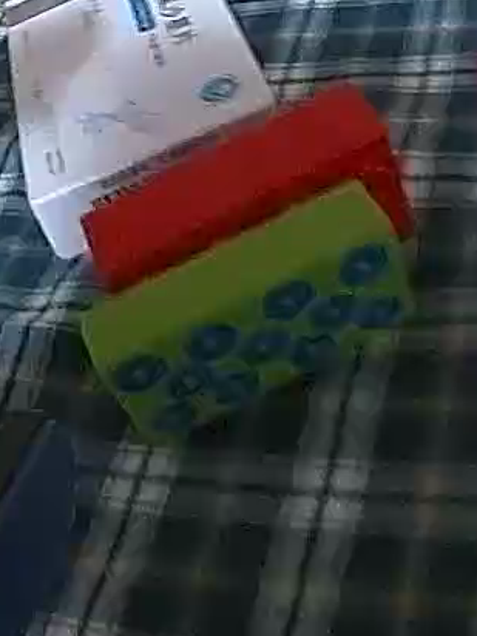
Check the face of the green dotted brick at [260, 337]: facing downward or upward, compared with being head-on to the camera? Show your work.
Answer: Normal (right, down, forward): [0.33, 0.66, -0.67]
Result: Down.
